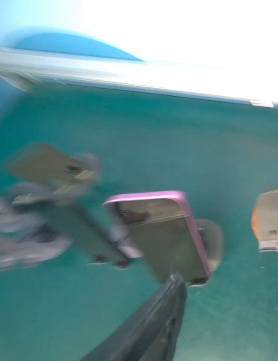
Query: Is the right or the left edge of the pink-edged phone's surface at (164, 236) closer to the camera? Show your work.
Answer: Normal (right, down, forward): [-0.38, 0.62, -0.68]
Result: right
